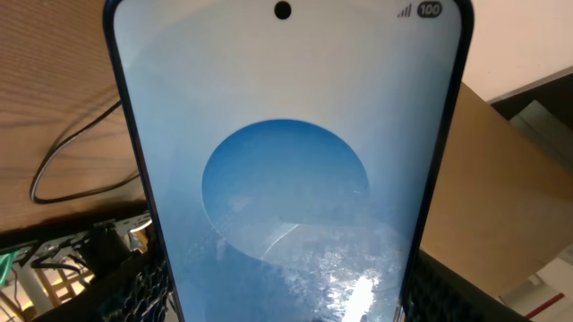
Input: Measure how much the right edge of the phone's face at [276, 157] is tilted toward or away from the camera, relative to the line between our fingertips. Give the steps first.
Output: Normal (right, down, forward): [-0.05, 0.40, -0.92]
Line between the fingertips: [1.00, 0.01, -0.01]
Result: Toward by 3°.
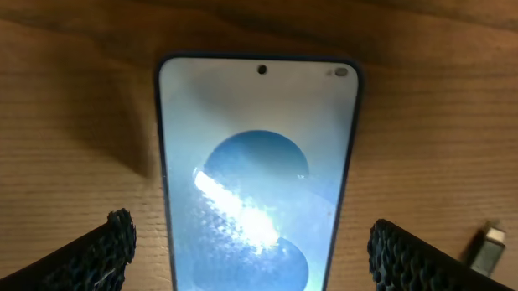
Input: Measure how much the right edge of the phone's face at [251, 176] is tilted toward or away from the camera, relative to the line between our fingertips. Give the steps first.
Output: Normal (right, down, forward): [0.12, 0.38, -0.92]
Line between the fingertips: [1.00, 0.01, 0.03]
Result: Away by 5°.
